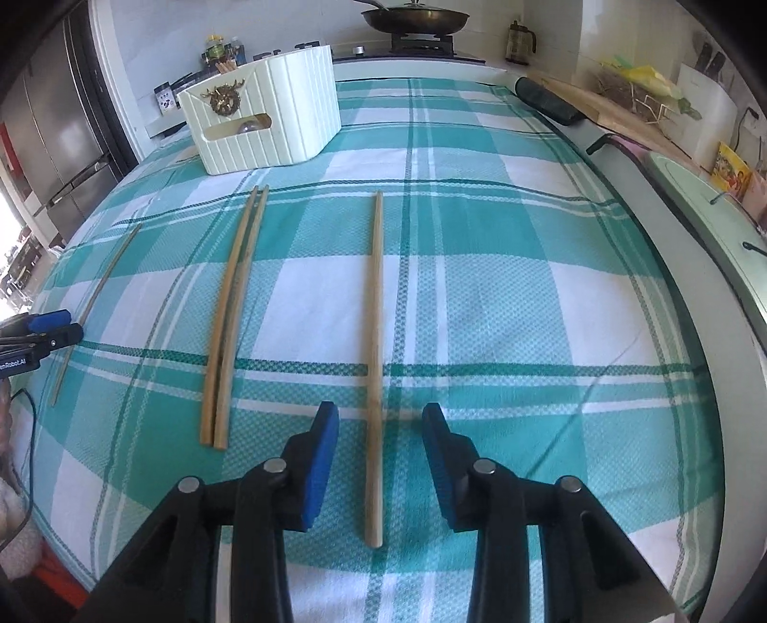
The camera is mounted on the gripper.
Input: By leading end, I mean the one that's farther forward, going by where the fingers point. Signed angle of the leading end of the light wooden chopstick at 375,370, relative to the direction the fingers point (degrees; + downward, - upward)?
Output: -43
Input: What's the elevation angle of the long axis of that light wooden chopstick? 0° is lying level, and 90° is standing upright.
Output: 1 degree
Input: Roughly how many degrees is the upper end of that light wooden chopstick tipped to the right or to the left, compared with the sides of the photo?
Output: To the right by 1 degree
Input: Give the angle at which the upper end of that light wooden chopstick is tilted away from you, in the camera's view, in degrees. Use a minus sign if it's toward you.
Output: 37
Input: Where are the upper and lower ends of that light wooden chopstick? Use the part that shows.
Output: 378,190 and 373,547
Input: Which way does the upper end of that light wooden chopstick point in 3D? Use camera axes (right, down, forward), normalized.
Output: (0.00, -0.81, 0.58)
